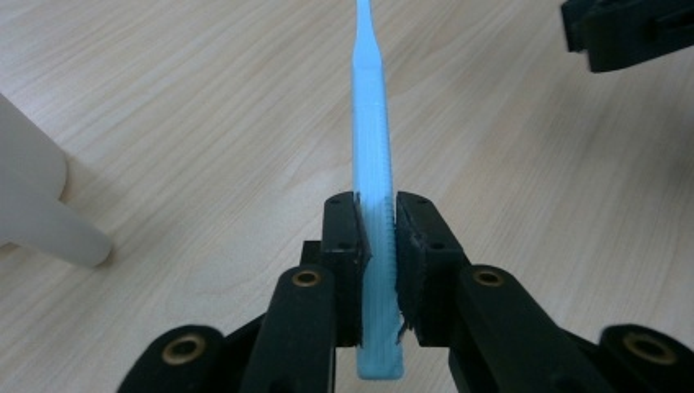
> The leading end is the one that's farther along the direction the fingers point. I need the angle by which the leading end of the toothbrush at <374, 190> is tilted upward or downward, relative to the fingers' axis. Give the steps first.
Ends: upper <363, 0>; lower <384, 379>
Axis, lower to upper (right, down, forward): x=-0.03, y=-0.95, z=0.32
Fingers: x=0.00, y=-0.32, z=0.95
Result: 53° up.
